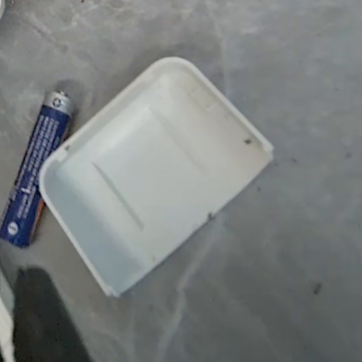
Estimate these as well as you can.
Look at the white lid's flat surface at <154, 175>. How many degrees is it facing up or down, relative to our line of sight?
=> Up by 3 deg.
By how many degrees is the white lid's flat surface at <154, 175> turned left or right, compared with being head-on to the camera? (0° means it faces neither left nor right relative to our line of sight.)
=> Left by 5 deg.
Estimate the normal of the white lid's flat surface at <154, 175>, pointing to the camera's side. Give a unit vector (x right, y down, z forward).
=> (-0.06, -0.04, -1.00)
